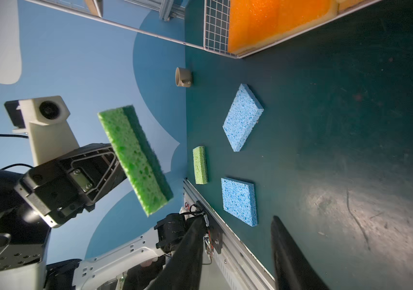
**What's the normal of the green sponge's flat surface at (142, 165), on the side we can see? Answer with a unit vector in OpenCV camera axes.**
(0.27, -0.15, -0.95)

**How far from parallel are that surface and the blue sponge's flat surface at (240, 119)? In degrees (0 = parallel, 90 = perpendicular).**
84°

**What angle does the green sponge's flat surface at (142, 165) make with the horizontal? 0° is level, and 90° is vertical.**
84°

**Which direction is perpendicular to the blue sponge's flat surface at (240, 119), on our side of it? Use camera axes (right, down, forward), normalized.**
(-0.92, 0.07, -0.38)

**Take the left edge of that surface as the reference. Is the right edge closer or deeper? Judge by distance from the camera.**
Closer

